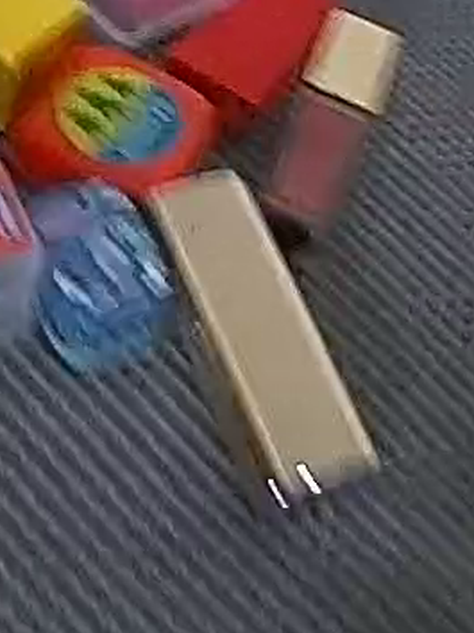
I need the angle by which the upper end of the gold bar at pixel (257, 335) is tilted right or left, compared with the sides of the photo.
Left by 26 degrees

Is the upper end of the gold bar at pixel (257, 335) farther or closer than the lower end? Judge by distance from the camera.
Farther

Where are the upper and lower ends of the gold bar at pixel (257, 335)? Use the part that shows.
(180, 178) and (332, 493)

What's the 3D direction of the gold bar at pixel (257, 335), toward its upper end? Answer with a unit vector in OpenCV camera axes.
[-0.41, -0.85, 0.31]

